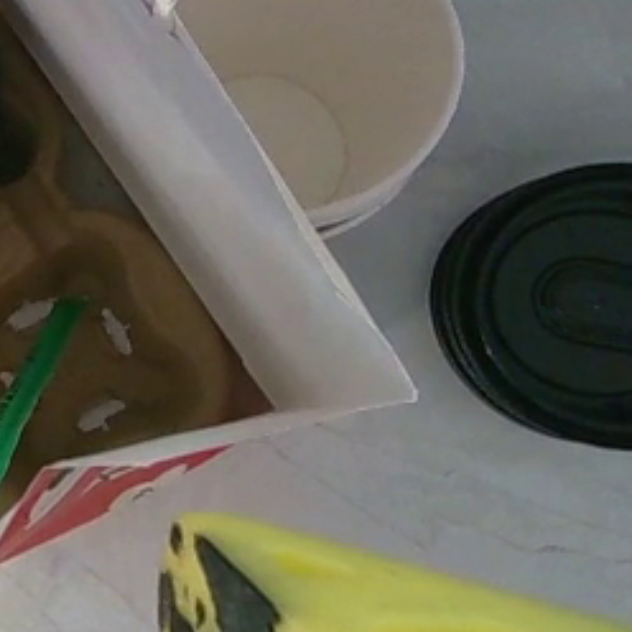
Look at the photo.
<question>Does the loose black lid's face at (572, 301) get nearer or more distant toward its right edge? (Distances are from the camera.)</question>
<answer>More distant.</answer>
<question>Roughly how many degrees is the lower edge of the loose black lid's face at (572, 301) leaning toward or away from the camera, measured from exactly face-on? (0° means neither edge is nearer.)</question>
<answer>2° away from the camera.</answer>
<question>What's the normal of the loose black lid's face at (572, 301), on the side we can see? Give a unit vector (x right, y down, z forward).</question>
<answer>[0.17, 0.06, -0.98]</answer>
